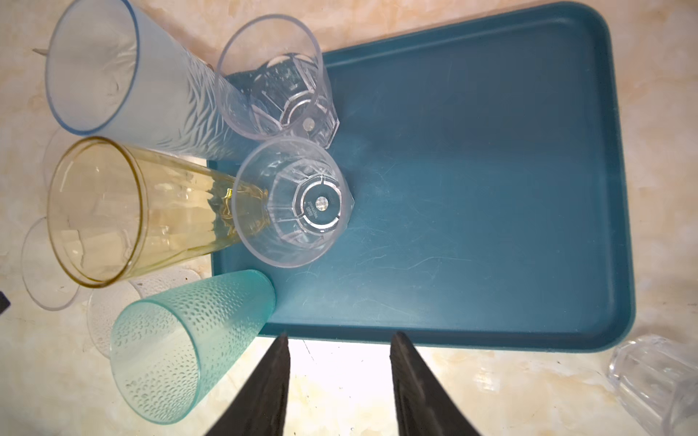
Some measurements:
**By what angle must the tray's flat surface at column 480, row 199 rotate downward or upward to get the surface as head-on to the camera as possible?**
Turn it down by 4 degrees.

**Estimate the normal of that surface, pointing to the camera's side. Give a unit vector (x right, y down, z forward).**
(-0.18, 0.00, -0.98)

